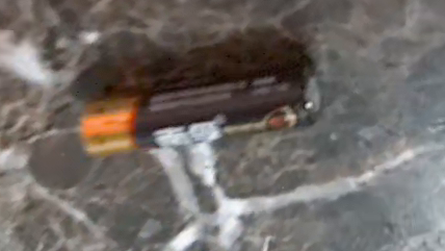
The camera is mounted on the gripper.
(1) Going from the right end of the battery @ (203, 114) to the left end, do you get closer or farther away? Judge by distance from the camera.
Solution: farther away
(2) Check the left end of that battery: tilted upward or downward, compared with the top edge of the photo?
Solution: downward
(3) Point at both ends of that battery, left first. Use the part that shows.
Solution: (81, 134) and (318, 95)
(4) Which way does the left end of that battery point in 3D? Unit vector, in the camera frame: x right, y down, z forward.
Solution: (-0.90, 0.13, 0.42)
